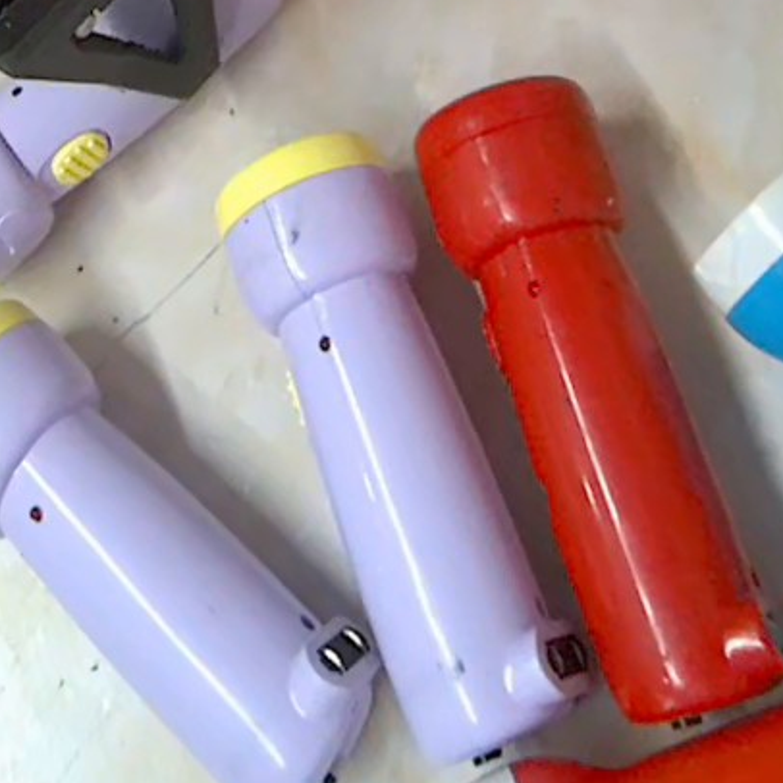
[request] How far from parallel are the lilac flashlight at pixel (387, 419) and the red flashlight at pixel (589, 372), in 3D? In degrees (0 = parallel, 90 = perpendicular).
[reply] 6°
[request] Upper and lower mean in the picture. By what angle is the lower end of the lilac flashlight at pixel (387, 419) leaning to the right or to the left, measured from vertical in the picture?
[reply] 19° to the right
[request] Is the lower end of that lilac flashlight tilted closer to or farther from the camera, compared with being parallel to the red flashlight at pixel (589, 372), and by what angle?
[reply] 1° closer to the camera
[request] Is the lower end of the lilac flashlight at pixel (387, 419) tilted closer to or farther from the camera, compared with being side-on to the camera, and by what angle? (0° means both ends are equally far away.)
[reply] 10° closer to the camera
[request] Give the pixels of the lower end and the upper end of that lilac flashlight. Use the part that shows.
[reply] (502, 747) and (290, 145)
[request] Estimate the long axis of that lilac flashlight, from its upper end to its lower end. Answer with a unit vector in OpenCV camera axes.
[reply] [0.35, 0.92, -0.19]
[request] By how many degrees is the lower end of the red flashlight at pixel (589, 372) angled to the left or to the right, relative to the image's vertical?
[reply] 19° to the right
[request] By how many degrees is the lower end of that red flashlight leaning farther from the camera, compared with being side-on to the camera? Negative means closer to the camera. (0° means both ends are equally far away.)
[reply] -9
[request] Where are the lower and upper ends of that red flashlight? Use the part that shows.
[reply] (704, 715) and (493, 87)
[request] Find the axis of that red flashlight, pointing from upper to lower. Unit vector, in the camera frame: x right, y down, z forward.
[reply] [0.25, 0.95, -0.17]
